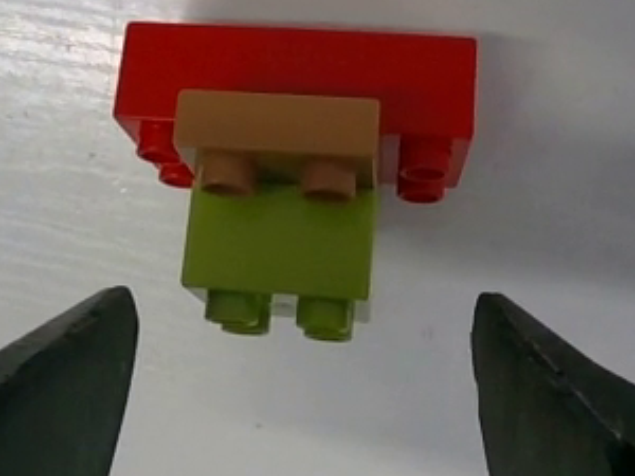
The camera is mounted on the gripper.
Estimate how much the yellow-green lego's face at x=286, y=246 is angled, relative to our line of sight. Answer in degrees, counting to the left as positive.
6
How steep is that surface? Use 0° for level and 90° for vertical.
26 degrees
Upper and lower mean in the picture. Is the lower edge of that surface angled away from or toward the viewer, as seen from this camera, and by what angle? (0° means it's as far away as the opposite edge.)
2 degrees away
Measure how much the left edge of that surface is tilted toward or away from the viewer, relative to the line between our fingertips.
3 degrees away
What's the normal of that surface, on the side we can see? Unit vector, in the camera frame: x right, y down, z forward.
(-0.07, 0.02, -1.00)
